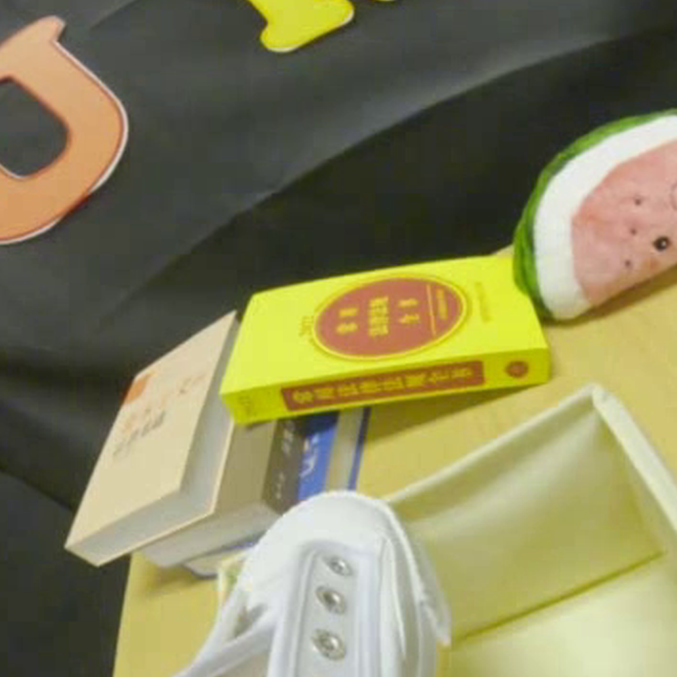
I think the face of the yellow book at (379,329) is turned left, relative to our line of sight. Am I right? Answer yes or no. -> yes
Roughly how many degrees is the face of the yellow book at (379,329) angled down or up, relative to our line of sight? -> up by 52°
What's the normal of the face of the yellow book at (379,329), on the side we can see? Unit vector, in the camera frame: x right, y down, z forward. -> (-0.23, -0.76, -0.61)
